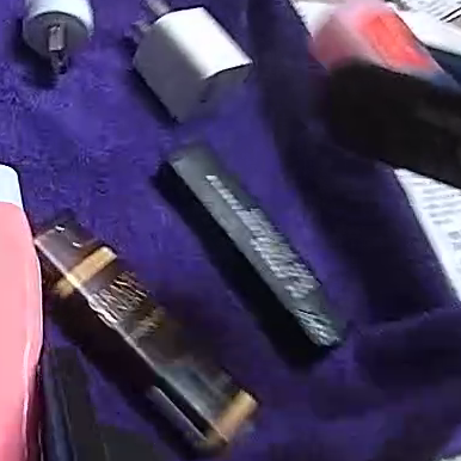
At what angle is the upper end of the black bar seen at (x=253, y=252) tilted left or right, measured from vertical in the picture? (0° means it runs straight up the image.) Left by 37 degrees.
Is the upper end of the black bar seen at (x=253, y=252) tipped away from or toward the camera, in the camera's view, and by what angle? Away by 5 degrees.
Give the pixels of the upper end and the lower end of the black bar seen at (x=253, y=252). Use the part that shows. (x=176, y=152) and (x=326, y=354)
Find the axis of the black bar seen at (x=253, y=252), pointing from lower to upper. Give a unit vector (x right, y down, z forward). [-0.61, -0.79, 0.13]
